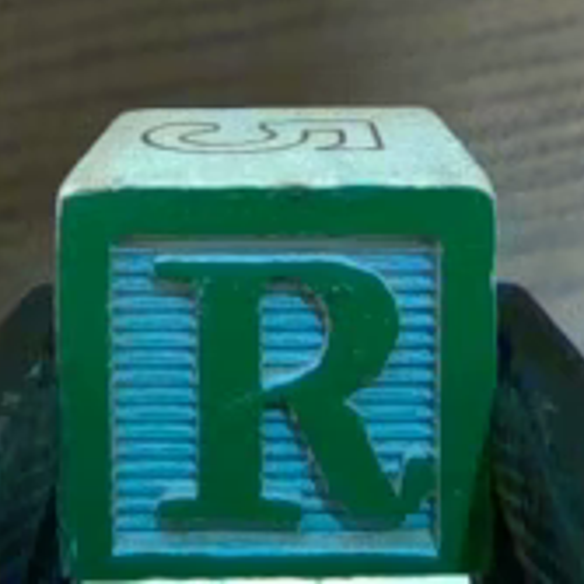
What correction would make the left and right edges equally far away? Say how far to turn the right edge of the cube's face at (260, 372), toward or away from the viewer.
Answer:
0 degrees.
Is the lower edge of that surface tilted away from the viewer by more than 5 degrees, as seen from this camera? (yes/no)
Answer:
Yes.
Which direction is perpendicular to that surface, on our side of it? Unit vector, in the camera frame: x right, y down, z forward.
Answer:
x=0.02, y=0.23, z=-0.97
